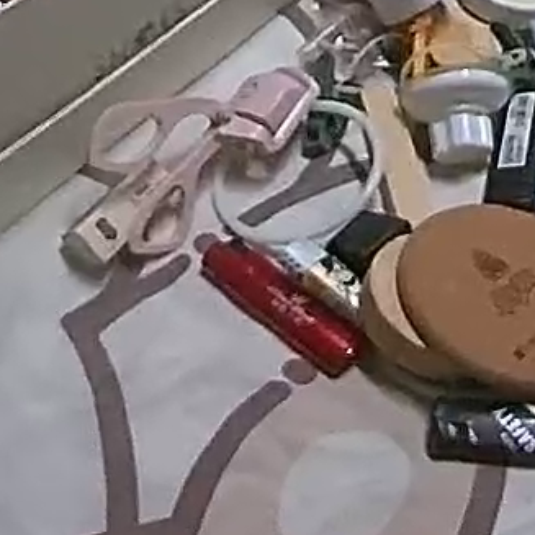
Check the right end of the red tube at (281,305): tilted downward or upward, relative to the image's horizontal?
Downward
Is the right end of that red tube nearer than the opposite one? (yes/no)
Yes
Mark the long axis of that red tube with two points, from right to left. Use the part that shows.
(356,362) and (207,247)
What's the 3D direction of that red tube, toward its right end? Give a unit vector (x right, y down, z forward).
[0.72, 0.56, -0.41]
